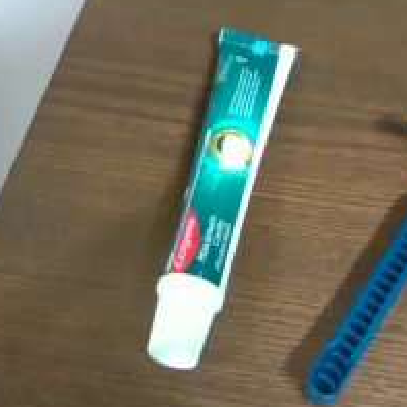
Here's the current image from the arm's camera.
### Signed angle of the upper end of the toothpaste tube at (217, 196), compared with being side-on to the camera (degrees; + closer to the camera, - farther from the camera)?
-36

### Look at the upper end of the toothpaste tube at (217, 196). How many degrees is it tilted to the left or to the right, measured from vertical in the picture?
right by 16°

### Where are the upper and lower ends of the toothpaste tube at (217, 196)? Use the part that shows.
(263, 38) and (169, 366)

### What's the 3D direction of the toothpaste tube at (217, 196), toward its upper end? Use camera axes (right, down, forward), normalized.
[0.25, -0.80, 0.54]

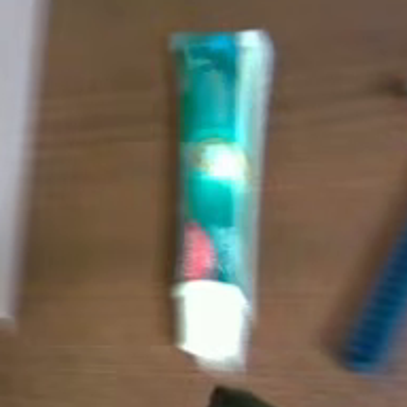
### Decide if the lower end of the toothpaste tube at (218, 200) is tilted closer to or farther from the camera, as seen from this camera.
closer

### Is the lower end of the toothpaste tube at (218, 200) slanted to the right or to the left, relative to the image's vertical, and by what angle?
left by 2°

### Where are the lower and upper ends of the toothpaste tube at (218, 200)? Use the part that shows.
(212, 369) and (224, 31)

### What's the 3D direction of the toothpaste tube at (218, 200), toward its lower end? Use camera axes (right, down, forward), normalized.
[-0.04, 0.89, -0.45]

